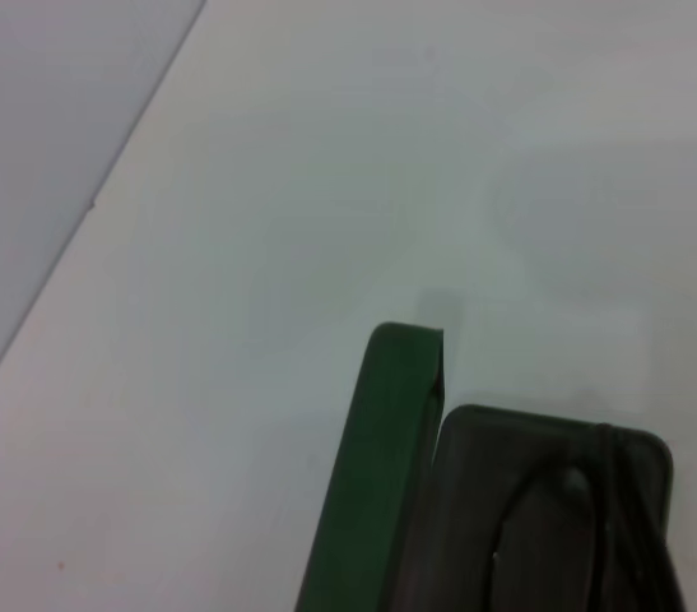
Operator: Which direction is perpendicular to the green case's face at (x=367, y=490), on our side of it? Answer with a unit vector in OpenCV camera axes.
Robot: [-0.15, -0.41, -0.90]
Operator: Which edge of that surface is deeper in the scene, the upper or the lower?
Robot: upper
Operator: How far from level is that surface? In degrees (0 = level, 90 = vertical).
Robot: 13 degrees
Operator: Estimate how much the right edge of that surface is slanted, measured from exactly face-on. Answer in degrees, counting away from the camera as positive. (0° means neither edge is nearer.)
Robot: -7
